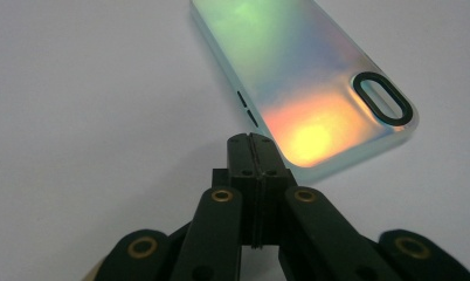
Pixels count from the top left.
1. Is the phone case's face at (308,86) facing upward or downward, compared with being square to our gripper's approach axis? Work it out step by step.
Normal (right, down, forward): (-0.02, -0.46, -0.89)
Fingers: (-0.05, -0.30, 0.95)
Result: upward
